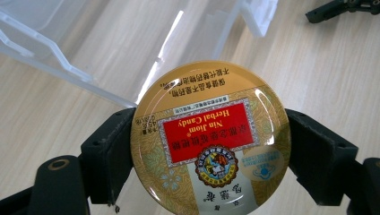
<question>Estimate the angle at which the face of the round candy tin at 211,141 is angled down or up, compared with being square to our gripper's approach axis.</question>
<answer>up by 20 deg</answer>
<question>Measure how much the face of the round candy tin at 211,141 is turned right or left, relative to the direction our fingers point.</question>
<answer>0 deg</answer>
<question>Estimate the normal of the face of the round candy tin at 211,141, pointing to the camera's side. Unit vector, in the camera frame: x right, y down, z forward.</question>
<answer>(0.00, -0.05, -1.00)</answer>
